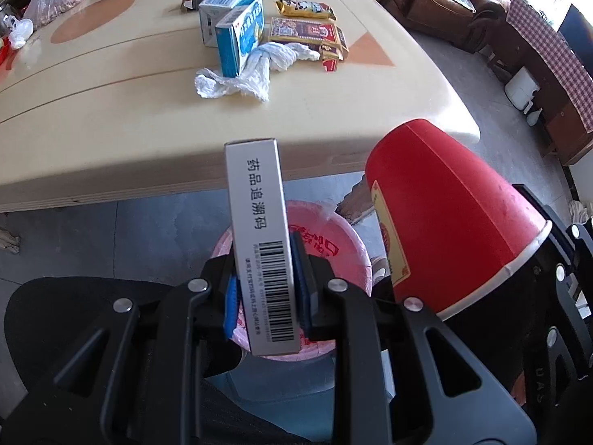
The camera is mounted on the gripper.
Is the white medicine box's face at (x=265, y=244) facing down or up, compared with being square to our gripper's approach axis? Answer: Up
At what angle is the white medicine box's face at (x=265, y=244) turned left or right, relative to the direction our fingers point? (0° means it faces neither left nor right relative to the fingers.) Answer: 2 deg left
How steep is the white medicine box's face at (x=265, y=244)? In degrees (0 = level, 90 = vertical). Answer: 20 deg
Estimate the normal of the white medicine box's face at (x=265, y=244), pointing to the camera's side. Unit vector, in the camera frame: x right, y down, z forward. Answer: (0.08, 0.04, -1.00)
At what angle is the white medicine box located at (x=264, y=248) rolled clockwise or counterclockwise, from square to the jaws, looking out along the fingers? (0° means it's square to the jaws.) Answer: 7 deg counterclockwise
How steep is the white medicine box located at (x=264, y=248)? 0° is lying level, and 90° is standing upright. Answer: 18 deg
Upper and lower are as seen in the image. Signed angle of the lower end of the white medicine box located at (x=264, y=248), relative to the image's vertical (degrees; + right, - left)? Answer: 6
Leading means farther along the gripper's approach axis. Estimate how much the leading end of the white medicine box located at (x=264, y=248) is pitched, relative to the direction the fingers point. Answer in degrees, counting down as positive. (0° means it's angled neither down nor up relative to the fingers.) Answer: -67
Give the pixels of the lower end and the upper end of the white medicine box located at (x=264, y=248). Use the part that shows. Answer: (x=277, y=356) and (x=252, y=140)
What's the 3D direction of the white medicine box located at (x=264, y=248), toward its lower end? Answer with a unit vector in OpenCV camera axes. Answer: (0.11, 0.99, 0.05)
